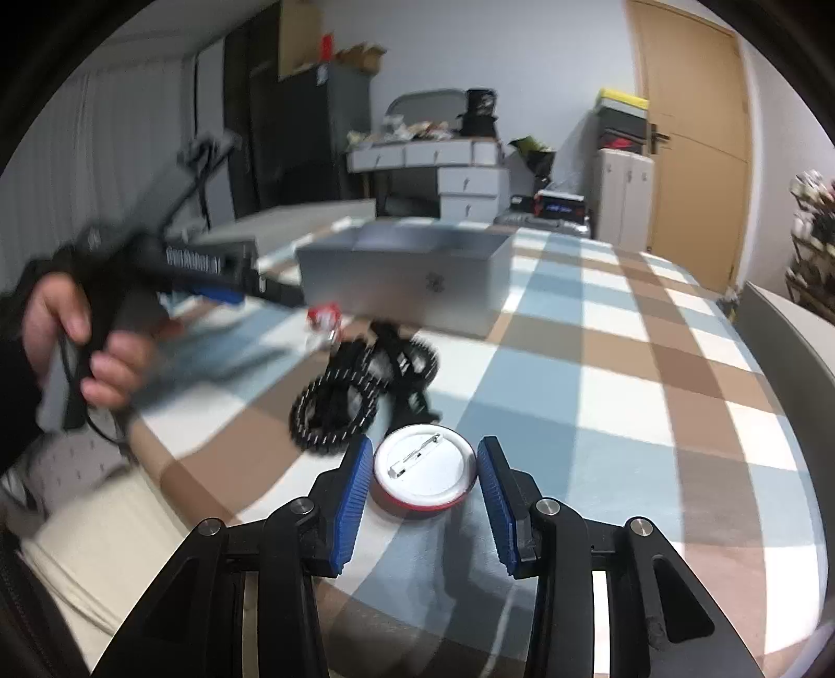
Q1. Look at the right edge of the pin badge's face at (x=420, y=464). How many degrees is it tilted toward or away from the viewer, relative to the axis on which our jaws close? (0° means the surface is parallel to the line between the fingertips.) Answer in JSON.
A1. {"direction": "away", "degrees": 5}

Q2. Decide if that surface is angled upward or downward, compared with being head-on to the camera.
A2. up

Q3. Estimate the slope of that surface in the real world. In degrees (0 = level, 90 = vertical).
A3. 10°

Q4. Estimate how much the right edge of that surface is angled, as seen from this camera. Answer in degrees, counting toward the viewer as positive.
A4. -5

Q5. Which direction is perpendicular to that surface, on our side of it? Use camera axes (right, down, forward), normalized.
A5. [0.07, -0.79, -0.60]

